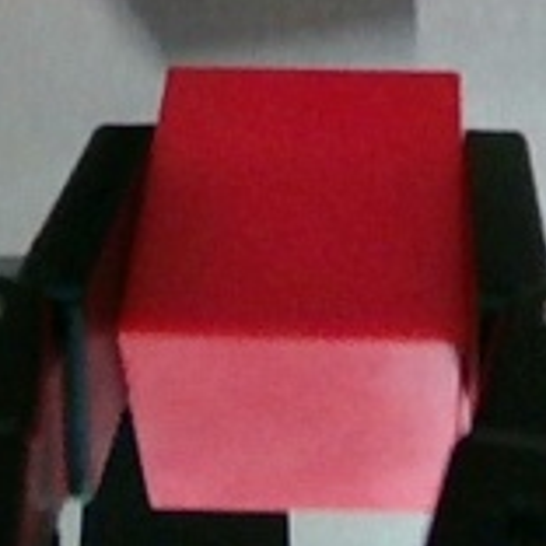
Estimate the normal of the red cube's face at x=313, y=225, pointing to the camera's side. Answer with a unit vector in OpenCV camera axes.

(-0.06, -0.54, -0.84)

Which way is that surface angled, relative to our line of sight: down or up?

up

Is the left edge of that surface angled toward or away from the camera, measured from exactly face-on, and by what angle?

3 deg away from the camera

